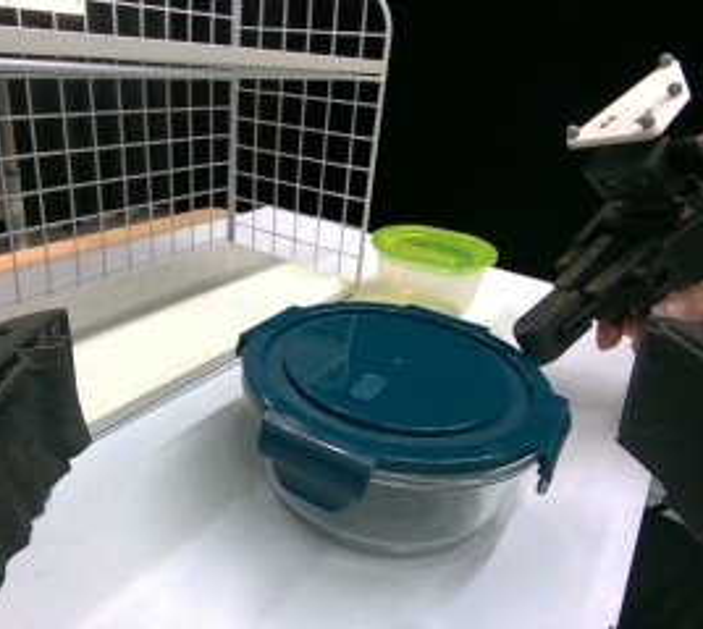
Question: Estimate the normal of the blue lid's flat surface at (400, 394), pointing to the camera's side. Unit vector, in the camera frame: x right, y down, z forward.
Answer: [0.12, -0.90, -0.42]

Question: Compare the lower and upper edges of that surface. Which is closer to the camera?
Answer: The lower edge

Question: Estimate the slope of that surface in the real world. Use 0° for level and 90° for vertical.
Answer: 1 deg

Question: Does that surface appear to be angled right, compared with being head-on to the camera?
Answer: Yep

